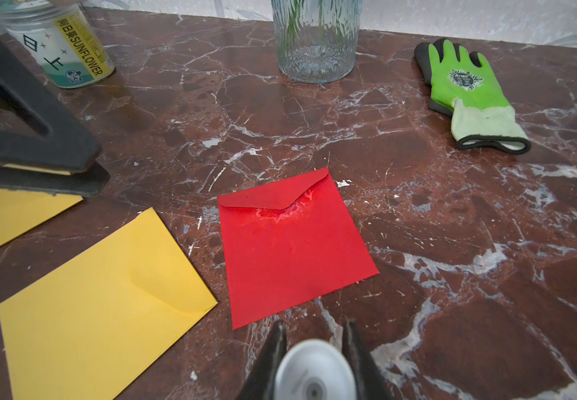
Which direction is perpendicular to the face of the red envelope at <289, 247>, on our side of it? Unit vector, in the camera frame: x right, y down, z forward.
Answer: x=-0.07, y=-0.58, z=-0.81
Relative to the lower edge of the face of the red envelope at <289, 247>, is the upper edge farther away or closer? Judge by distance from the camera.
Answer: Farther away.
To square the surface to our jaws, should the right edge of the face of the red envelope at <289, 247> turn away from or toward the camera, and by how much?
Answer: Turn it 1° toward the camera.
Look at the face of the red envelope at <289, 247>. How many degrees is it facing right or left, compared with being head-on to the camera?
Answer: 5° left.
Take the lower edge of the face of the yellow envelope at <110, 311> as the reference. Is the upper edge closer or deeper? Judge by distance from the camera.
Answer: Deeper.
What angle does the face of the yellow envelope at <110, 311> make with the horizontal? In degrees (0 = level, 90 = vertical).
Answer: 1°.
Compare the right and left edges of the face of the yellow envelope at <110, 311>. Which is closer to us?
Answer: Right.
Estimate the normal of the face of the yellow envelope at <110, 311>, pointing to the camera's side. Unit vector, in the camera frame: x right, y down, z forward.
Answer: x=-0.10, y=-0.60, z=-0.79
